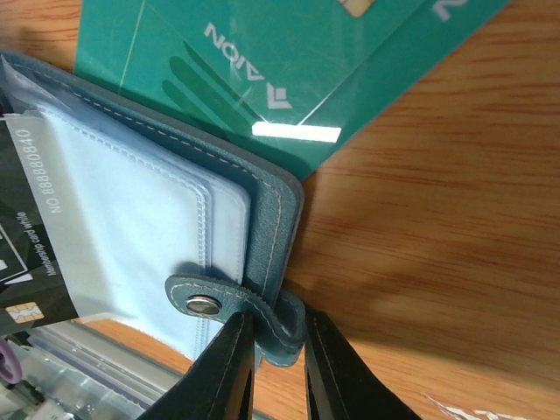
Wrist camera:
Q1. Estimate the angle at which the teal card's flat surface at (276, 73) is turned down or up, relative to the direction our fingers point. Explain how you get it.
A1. Normal (right, down, forward): [-0.43, 0.60, -0.67]
Fingers: [0.00, -0.44, 0.90]
Result: 16° down

